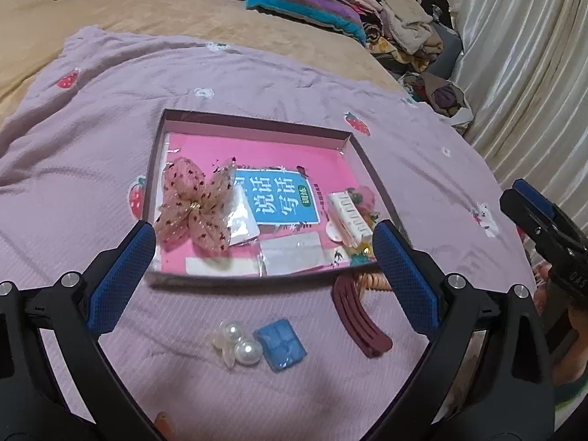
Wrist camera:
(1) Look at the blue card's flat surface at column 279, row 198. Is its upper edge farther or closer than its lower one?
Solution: Farther.
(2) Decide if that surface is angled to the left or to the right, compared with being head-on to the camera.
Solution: Right.
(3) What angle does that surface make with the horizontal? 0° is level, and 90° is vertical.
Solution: 1°.
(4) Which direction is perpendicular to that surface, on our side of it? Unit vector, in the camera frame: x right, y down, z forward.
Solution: x=0.36, y=-0.50, z=-0.79
